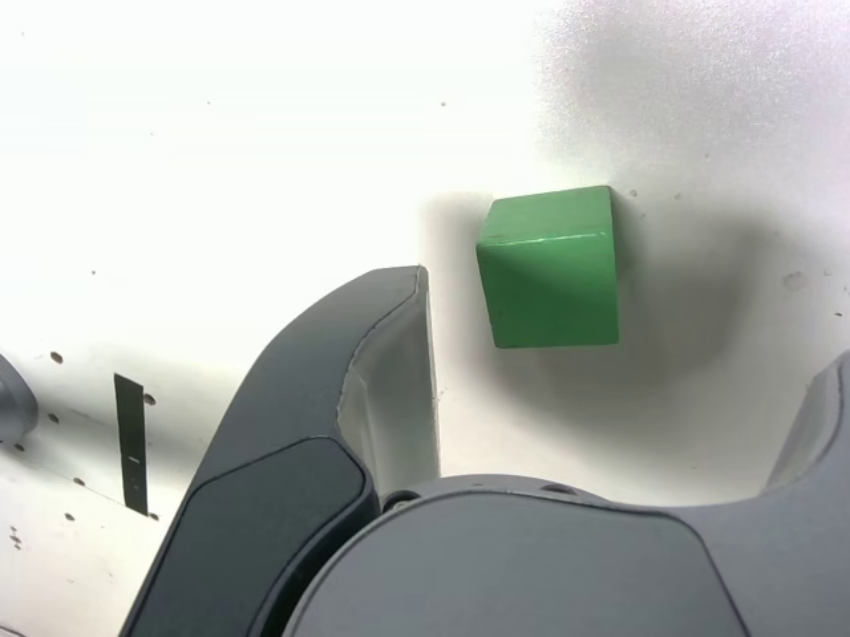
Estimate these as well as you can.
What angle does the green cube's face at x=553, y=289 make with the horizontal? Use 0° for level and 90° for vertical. 2°
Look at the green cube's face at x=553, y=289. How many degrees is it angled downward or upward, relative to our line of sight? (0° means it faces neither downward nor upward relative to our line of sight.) Down by 27°
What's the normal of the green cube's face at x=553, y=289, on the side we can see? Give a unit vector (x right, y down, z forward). x=-0.25, y=0.50, z=-0.83
